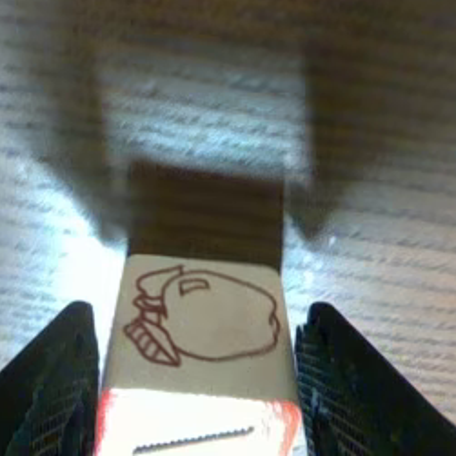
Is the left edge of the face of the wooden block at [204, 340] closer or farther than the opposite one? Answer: closer
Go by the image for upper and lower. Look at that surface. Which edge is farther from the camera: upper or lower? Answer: the upper edge
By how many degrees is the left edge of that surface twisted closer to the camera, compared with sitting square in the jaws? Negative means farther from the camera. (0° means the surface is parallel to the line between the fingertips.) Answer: 7
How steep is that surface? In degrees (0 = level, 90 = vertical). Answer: 89 degrees
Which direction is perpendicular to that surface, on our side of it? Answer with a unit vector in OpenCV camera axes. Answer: x=0.16, y=-0.80, z=-0.58
